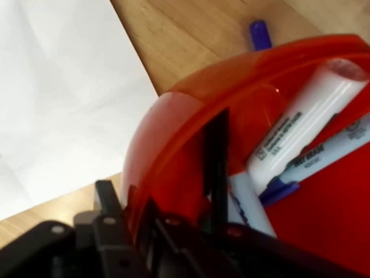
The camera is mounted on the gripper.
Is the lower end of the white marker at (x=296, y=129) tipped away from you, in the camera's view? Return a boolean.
true

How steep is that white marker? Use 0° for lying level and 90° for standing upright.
17°

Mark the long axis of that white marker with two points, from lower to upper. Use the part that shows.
(x=246, y=185) and (x=355, y=64)

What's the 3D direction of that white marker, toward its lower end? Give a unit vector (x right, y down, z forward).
(-0.41, 0.71, 0.57)

